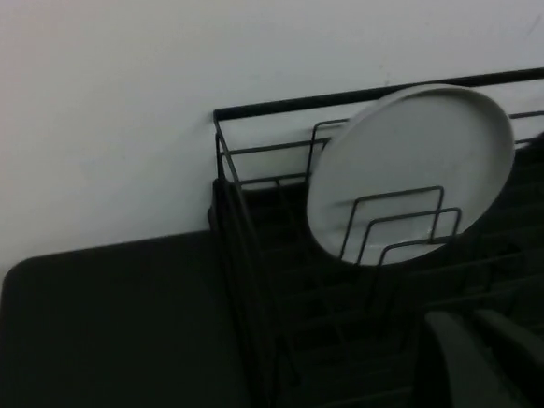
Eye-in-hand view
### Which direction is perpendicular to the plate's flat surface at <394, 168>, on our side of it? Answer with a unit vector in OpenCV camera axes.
[0.20, 0.57, -0.80]

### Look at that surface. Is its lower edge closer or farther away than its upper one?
farther away

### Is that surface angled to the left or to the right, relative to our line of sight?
to the right

